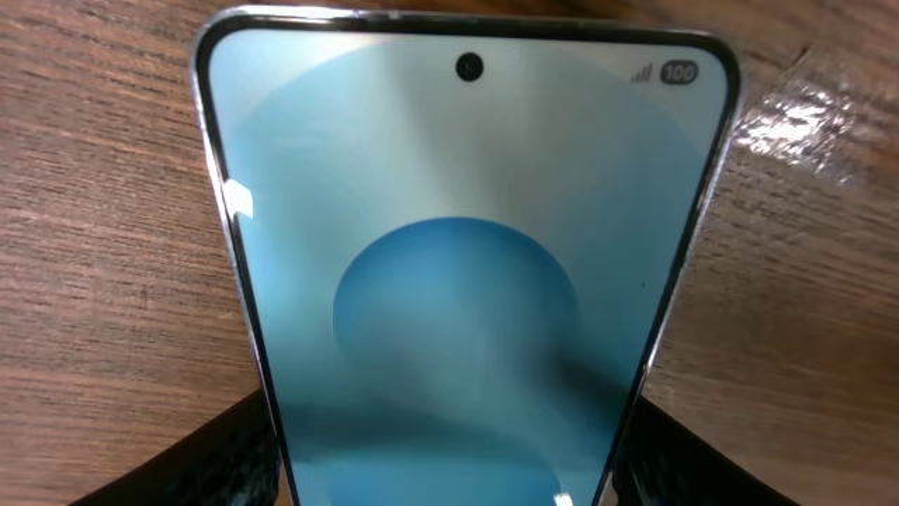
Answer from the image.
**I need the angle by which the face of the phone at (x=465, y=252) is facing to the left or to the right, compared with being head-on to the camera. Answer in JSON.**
{"direction": "right", "degrees": 4}

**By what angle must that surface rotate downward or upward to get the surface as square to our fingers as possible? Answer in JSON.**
{"turn": "none", "degrees": 0}

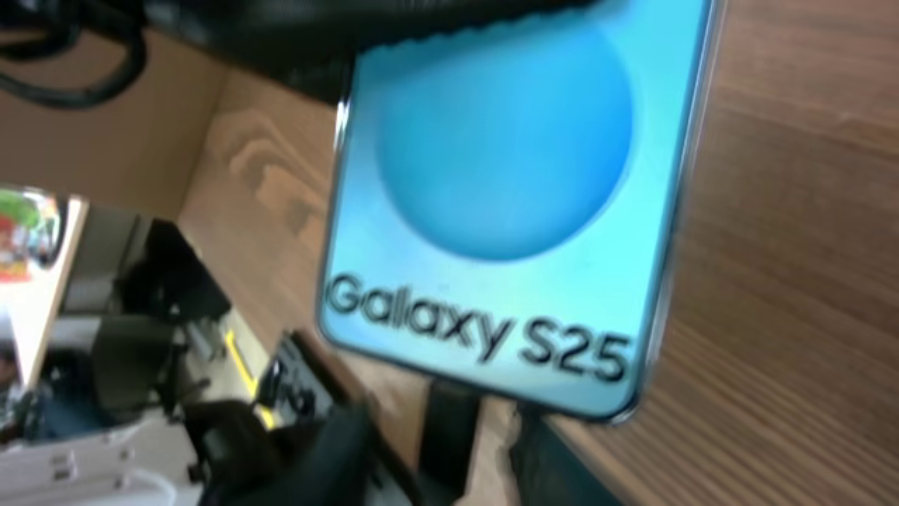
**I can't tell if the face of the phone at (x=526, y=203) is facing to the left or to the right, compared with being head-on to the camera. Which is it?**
Left.

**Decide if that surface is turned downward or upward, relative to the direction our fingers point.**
Up.

